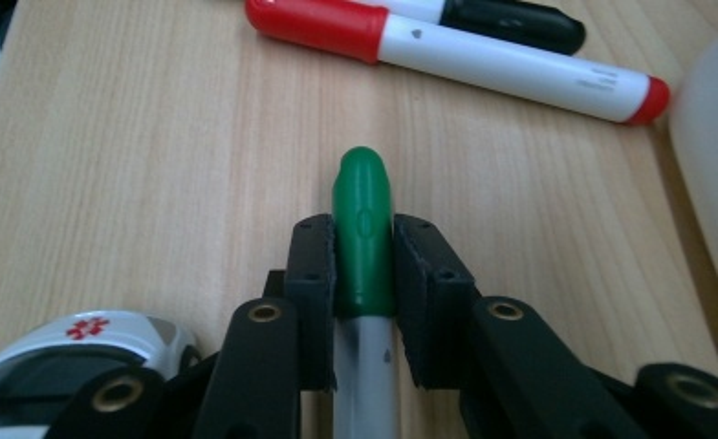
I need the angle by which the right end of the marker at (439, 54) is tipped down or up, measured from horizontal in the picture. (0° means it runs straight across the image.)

12 deg down

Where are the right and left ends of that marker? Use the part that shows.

(666, 104) and (245, 13)

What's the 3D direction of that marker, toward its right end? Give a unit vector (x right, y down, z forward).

[0.97, 0.24, 0.00]

